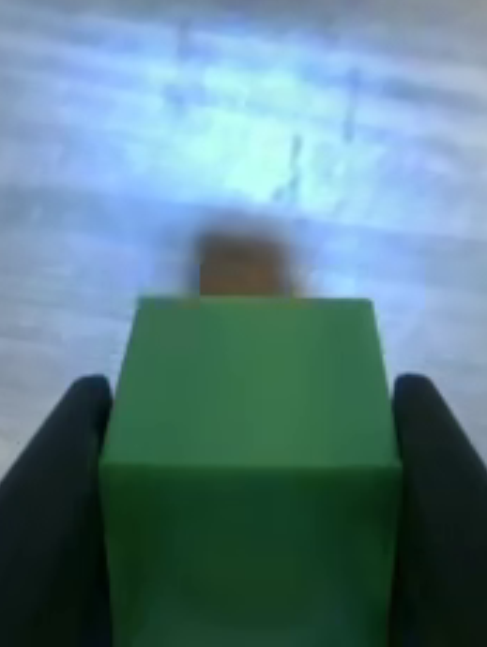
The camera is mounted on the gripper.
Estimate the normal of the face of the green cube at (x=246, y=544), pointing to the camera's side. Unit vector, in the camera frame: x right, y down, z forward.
(0.02, 0.47, -0.88)
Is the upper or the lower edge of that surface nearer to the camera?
upper
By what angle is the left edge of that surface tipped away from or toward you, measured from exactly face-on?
1° toward
